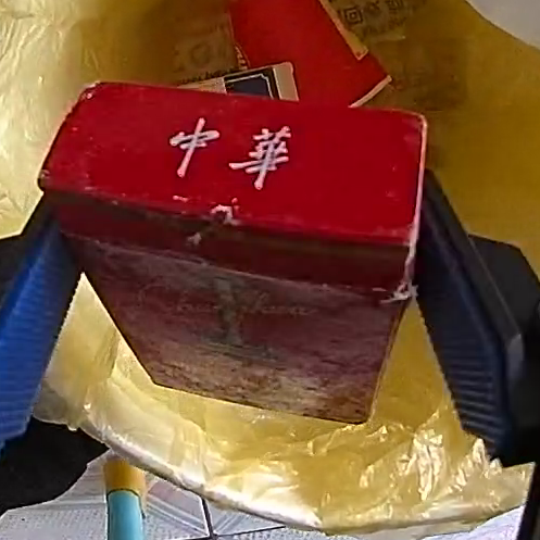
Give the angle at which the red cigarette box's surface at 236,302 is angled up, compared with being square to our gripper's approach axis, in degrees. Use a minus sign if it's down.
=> -25
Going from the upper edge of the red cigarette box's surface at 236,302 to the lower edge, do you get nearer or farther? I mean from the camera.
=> Farther.
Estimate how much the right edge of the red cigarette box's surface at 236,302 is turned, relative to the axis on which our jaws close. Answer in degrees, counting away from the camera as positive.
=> -14
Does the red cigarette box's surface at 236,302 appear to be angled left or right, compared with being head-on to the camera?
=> Left.
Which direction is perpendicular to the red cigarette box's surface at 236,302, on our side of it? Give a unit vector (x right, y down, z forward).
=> x=-0.21, y=0.86, z=-0.47
